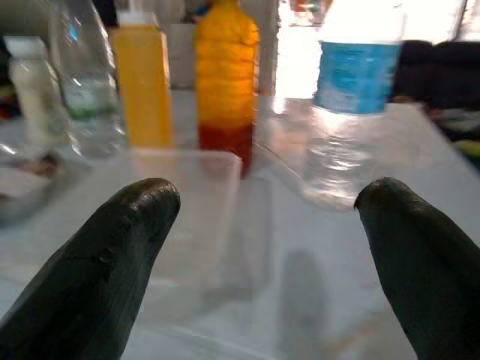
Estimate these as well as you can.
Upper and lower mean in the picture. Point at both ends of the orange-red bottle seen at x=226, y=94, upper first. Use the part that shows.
x=223, y=0 and x=229, y=176
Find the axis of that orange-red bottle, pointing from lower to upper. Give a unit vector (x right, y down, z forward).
[-0.02, -0.86, -0.51]
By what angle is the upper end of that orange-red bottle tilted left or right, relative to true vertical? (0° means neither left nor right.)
2° left
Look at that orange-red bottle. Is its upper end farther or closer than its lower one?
closer
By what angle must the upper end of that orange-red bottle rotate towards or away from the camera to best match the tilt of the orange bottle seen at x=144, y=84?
turn it 2° towards the camera
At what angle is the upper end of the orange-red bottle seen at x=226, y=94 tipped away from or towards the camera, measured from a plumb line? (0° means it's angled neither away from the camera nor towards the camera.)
1° towards
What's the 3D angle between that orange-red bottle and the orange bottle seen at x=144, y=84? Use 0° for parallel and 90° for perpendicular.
7°
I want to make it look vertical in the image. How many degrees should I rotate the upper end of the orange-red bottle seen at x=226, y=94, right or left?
turn it 2° right
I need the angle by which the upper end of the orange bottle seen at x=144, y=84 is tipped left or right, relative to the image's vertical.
3° left
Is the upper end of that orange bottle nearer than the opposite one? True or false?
true
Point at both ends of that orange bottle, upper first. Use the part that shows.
x=140, y=11 and x=147, y=148
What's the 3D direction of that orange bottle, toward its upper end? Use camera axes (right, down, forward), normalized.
[0.11, -0.84, -0.53]
